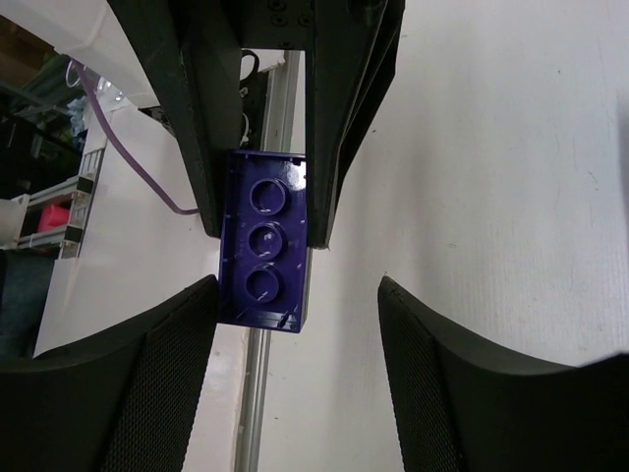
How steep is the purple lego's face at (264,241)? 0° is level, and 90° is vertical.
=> 33 degrees
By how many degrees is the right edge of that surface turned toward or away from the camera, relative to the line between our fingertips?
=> 9 degrees toward the camera
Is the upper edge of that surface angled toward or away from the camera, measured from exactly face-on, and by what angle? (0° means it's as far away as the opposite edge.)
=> 5 degrees toward the camera
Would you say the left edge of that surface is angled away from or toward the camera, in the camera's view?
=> Away from the camera
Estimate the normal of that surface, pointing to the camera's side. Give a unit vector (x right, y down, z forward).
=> x=-0.16, y=0.07, z=-0.99
